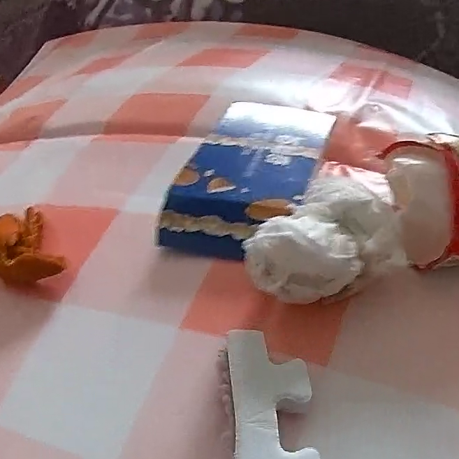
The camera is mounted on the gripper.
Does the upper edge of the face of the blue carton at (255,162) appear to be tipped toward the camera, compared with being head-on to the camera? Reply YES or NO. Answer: NO
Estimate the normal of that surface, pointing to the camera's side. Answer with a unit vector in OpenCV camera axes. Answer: [-0.03, -0.72, -0.69]
